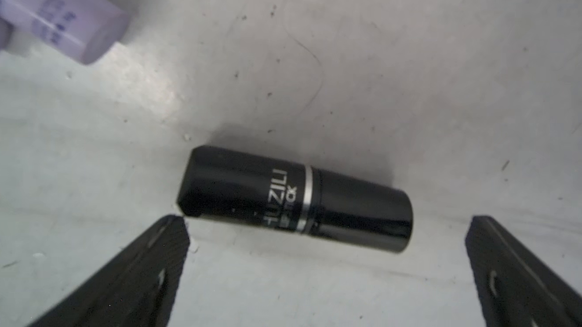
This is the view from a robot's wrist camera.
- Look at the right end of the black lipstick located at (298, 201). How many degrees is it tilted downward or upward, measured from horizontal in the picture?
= down by 12 degrees
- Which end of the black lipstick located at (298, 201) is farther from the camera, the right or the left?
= right
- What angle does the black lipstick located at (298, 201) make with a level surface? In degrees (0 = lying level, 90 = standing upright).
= 0 degrees
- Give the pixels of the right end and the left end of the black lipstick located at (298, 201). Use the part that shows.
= (412, 226) and (183, 176)
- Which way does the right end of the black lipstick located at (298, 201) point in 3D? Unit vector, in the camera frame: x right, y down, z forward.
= x=0.95, y=0.23, z=0.20
